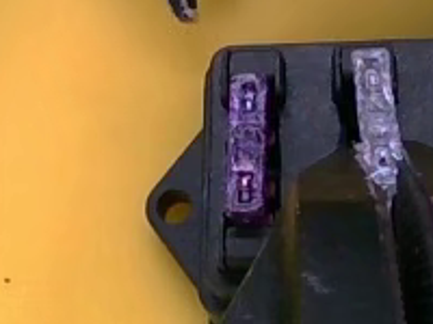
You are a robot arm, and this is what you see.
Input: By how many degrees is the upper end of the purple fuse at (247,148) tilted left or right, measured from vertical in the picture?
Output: right by 1°
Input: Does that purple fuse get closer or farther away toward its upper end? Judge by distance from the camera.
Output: farther away
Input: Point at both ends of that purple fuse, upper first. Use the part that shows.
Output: (249,74) and (246,223)
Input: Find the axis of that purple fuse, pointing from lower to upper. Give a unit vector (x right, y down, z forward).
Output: (0.04, -0.92, 0.39)
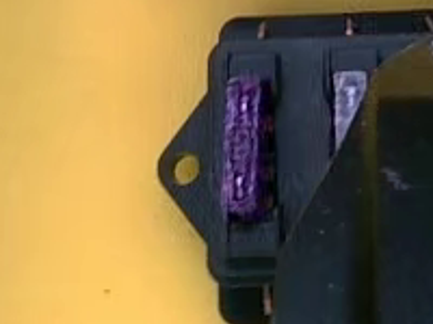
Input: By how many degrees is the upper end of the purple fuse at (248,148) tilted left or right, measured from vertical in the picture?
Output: right by 1°
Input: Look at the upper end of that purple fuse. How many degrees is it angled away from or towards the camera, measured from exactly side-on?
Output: away from the camera by 7°
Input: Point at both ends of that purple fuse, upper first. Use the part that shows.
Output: (249,76) and (247,221)
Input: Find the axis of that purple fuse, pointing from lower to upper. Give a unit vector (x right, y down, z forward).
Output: (0.01, -0.99, 0.11)
